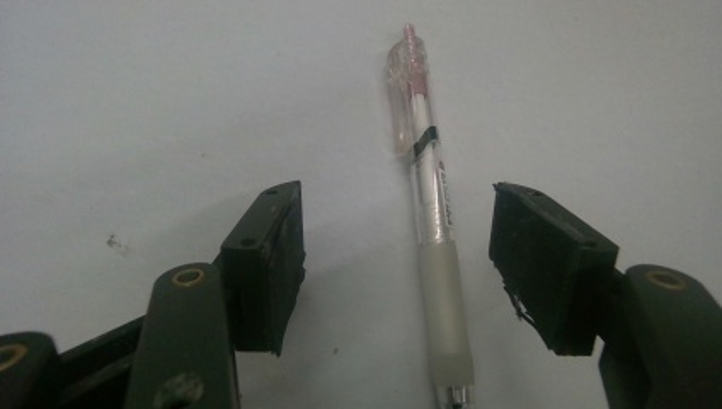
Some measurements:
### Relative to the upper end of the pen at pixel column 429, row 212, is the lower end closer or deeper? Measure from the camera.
Closer

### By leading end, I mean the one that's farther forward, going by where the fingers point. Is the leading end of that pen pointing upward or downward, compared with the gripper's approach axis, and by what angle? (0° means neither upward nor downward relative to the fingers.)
46° up

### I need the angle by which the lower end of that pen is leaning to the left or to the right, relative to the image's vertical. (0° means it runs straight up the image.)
9° right

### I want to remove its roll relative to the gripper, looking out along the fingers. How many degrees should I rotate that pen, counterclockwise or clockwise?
Turn it 6° CW

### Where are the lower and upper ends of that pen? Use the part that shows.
column 460, row 408 and column 399, row 26

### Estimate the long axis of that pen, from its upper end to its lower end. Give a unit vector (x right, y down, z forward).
(0.07, 0.90, -0.43)

